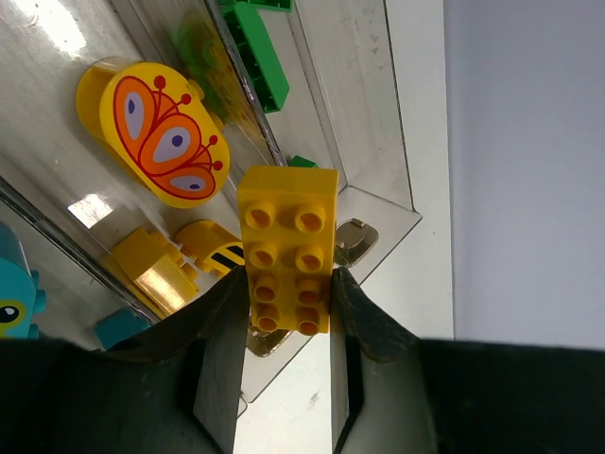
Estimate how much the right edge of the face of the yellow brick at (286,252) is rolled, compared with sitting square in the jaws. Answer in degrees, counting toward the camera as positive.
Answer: 7
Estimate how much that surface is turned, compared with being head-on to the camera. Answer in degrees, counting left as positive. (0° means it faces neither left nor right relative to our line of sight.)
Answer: 11
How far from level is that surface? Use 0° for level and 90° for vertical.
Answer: 49 degrees
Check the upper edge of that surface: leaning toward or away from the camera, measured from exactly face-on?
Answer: toward the camera
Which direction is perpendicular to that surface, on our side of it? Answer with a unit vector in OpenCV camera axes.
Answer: x=-0.11, y=0.52, z=-0.85
